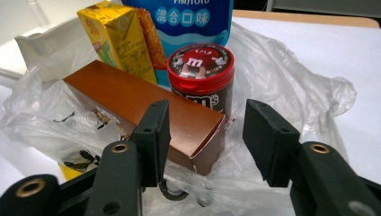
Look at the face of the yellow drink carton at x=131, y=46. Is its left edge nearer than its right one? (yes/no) yes
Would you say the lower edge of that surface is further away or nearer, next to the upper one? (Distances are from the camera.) further away
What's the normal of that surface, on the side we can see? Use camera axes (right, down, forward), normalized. [0.71, 0.44, -0.55]
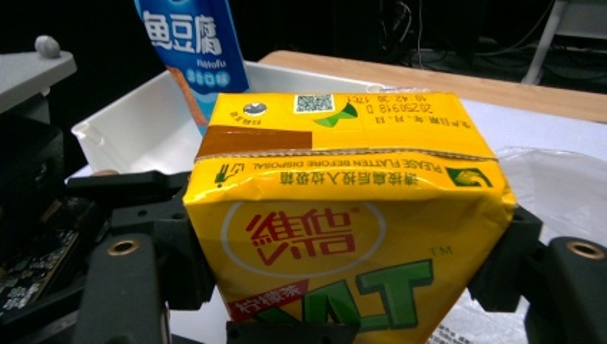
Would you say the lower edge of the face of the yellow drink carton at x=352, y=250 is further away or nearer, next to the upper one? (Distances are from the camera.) further away
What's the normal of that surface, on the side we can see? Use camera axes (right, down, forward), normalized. [-0.04, 0.59, -0.81]
